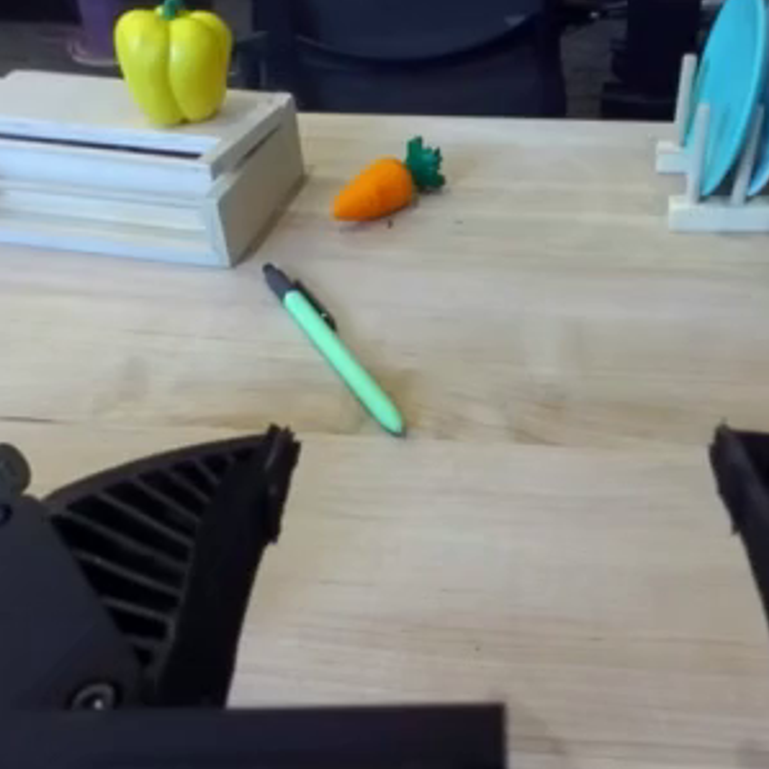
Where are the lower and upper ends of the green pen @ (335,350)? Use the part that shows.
(400,434) and (268,264)
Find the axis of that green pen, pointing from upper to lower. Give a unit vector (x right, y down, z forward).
x=0.45, y=0.57, z=-0.69
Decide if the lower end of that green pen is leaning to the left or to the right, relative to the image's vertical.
to the right
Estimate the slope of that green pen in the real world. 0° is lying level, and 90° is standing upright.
0 deg
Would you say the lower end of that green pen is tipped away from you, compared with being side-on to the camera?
no
